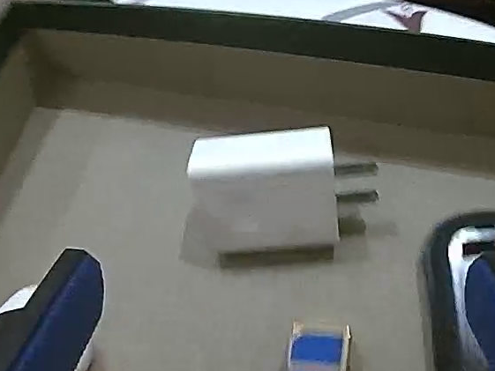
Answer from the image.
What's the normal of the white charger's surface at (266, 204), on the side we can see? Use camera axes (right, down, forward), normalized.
[-0.11, 0.53, -0.84]

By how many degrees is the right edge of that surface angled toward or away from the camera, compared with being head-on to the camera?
6° toward

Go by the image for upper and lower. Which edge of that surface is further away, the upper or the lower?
lower

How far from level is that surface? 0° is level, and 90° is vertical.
61°

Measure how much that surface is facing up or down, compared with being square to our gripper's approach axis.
10° down

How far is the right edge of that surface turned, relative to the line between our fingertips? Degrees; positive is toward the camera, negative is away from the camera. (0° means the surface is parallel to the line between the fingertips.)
3

